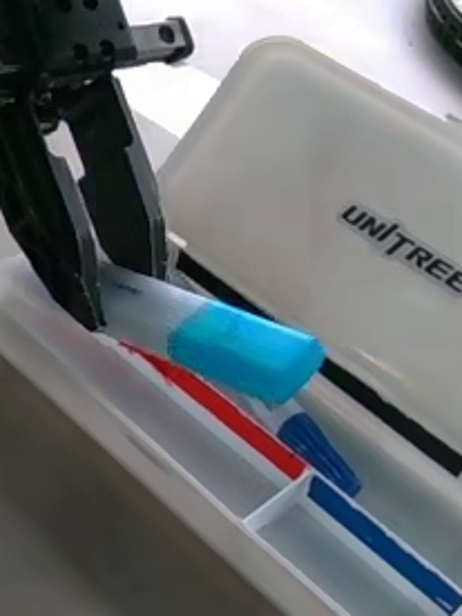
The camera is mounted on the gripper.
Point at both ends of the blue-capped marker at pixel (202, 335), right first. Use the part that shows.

(312, 382) and (94, 289)

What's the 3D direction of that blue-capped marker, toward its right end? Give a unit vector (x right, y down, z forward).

x=0.85, y=0.35, z=-0.40

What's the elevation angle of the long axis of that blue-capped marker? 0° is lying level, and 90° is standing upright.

10°

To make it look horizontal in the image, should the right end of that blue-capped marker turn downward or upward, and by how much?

turn it 23° up

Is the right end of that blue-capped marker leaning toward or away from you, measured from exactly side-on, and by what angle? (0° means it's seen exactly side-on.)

25° toward

